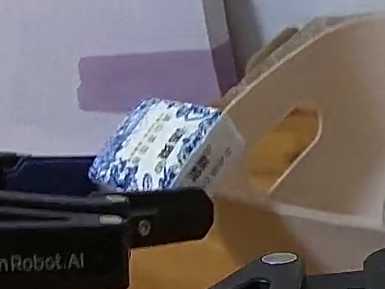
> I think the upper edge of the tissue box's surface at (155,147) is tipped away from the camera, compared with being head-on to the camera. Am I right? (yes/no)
yes
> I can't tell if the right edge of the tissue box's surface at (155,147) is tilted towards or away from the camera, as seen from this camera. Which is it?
towards
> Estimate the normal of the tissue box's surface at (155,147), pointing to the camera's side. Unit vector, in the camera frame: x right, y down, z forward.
(-0.53, -0.63, -0.56)
